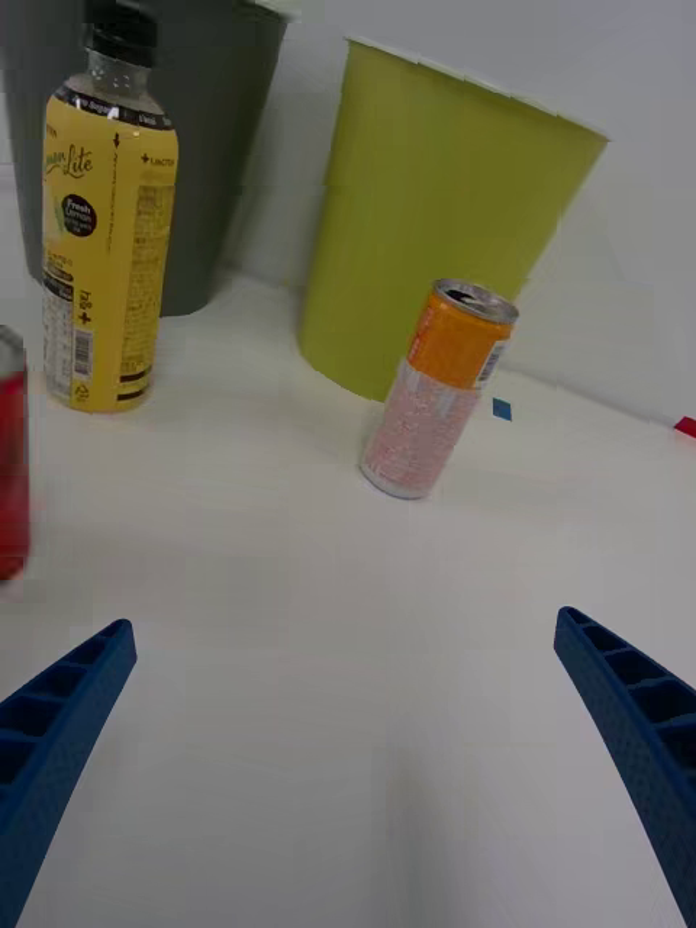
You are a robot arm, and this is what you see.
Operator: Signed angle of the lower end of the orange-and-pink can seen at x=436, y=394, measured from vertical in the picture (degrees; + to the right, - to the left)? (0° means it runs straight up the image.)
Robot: -25
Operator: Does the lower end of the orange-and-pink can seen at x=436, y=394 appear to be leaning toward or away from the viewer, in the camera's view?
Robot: Away
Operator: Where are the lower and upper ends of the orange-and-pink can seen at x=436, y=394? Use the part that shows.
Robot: x=391, y=494 and x=485, y=289
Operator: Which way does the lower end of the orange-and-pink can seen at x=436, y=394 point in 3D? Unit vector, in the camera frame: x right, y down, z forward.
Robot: x=-0.30, y=0.77, z=0.56
